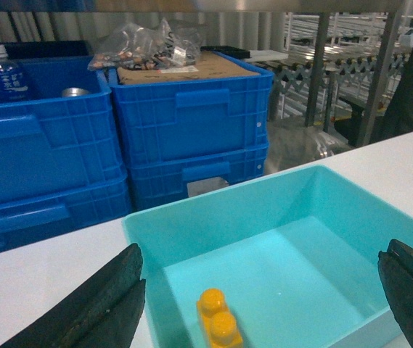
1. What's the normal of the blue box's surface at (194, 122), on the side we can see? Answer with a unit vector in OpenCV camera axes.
[0.31, 0.47, -0.83]
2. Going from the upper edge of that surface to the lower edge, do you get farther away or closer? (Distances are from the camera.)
Farther away
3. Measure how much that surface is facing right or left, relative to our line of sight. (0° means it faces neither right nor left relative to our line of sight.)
Right by 17°
